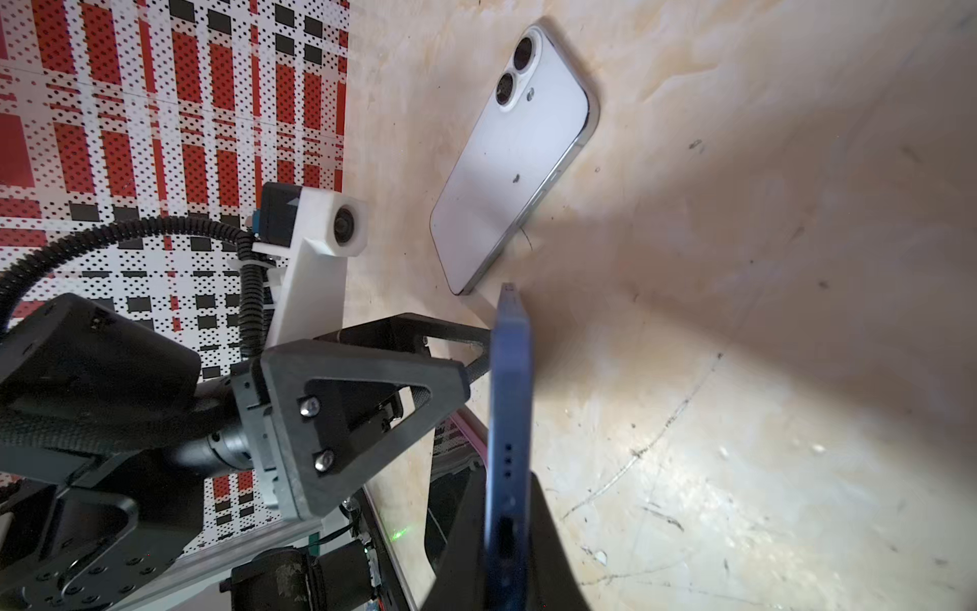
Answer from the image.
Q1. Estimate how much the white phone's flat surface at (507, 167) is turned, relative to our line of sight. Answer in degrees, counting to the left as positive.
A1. 51

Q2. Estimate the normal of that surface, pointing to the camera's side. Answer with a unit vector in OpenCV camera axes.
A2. x=-0.80, y=0.07, z=-0.60

